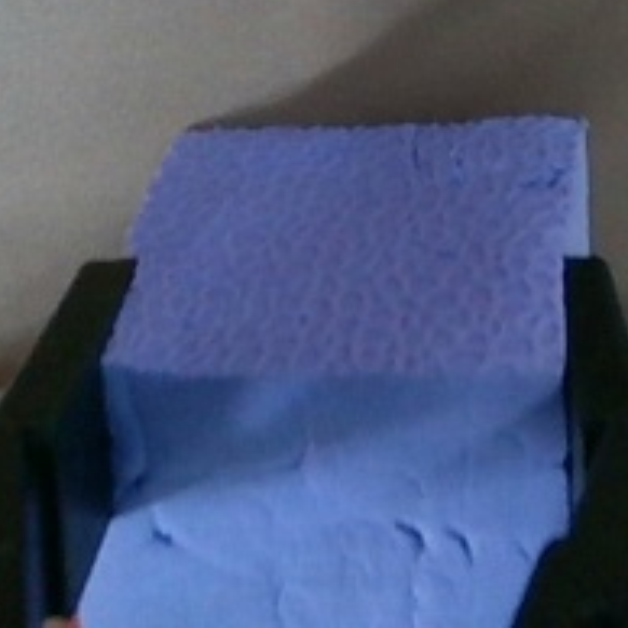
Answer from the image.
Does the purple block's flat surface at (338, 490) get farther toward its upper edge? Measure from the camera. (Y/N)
N
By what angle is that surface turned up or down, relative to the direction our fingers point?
0 deg
